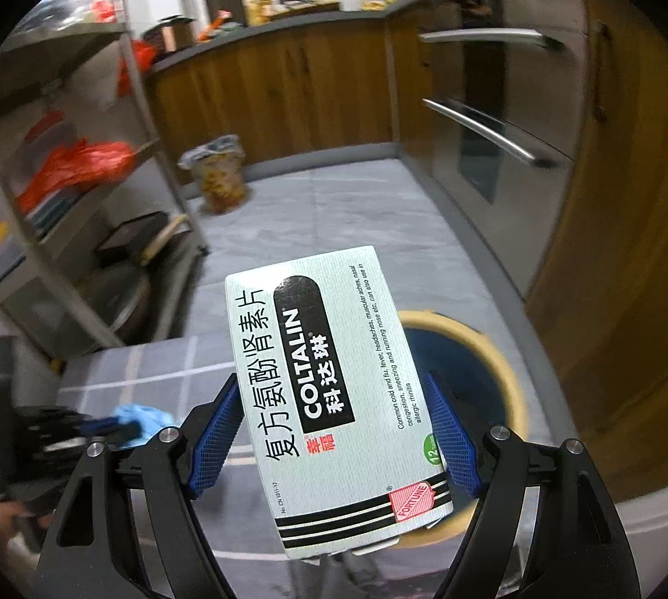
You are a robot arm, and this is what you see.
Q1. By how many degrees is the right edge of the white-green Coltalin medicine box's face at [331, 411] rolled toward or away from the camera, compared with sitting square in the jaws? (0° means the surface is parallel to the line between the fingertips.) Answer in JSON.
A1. {"direction": "away", "degrees": 4}

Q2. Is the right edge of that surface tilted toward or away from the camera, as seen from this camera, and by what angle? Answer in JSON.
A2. {"direction": "away", "degrees": 3}

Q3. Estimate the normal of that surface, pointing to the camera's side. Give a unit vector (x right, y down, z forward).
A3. [0.06, -0.47, -0.88]

